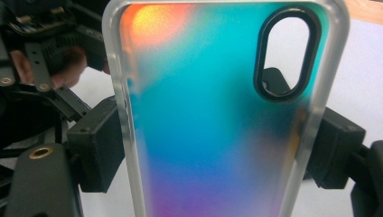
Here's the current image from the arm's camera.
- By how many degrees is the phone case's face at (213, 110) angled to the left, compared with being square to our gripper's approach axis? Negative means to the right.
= 3
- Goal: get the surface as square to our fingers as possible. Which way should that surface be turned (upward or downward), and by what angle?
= Turn it 3 degrees upward.
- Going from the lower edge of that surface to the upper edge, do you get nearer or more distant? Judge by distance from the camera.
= Nearer.
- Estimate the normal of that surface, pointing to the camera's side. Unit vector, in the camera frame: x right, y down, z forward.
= x=-0.04, y=0.36, z=-0.93
